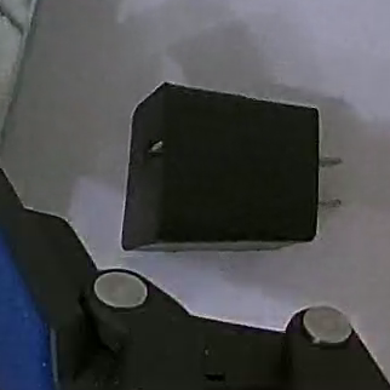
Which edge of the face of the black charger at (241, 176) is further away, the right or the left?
Right.
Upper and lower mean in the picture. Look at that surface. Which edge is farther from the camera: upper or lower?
Upper.
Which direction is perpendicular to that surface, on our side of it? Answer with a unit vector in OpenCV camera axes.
[0.44, -0.13, -0.89]
